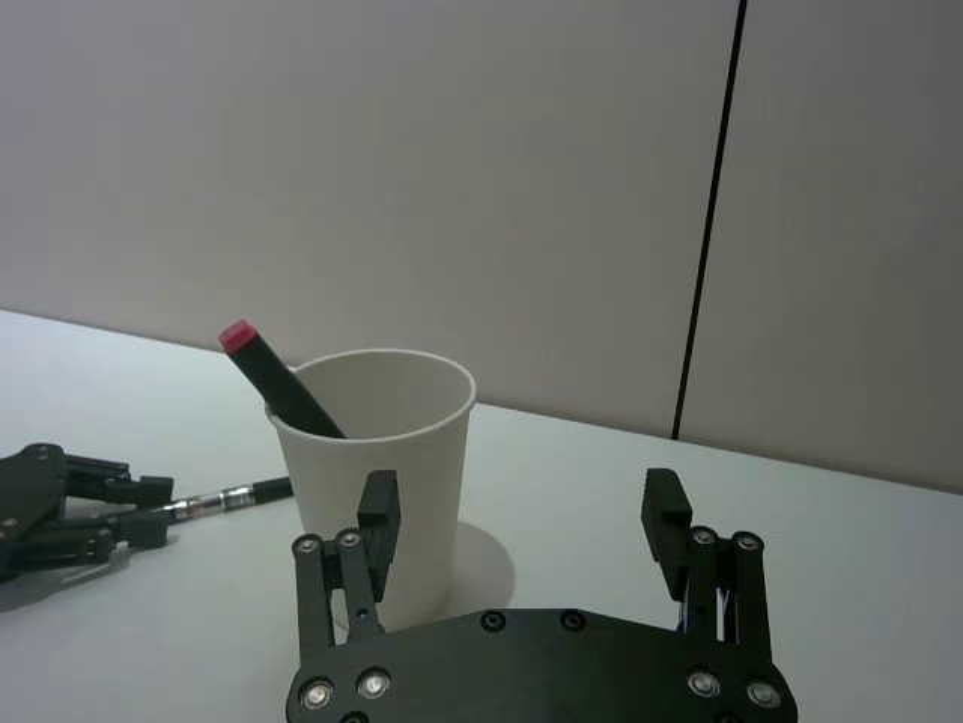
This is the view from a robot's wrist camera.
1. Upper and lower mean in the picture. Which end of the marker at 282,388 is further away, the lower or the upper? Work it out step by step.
Ends: upper 225,330; lower 336,444
Axis, lower to upper (right, down, forward): (-0.47, -0.69, -0.56)
Result: Lower
